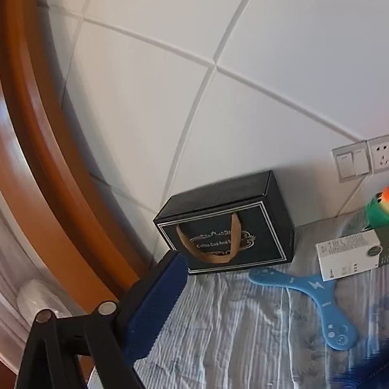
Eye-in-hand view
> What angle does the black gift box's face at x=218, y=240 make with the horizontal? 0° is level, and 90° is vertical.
87°
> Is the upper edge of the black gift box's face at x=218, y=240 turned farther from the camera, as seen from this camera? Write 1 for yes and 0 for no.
0
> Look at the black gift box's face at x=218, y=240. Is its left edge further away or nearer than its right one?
further away
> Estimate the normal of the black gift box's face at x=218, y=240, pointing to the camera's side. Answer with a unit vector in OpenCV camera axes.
(-0.34, 0.47, -0.81)
